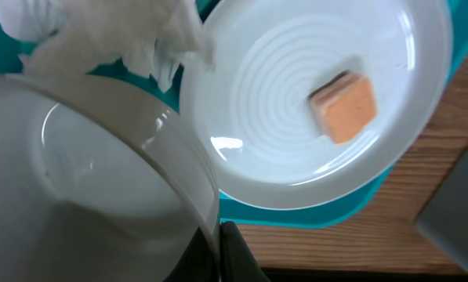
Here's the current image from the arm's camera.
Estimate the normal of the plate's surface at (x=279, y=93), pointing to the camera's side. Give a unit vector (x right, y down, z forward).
[0.18, 0.48, -0.86]
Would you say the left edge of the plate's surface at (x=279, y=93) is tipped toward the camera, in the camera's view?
yep
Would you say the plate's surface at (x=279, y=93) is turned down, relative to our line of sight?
yep
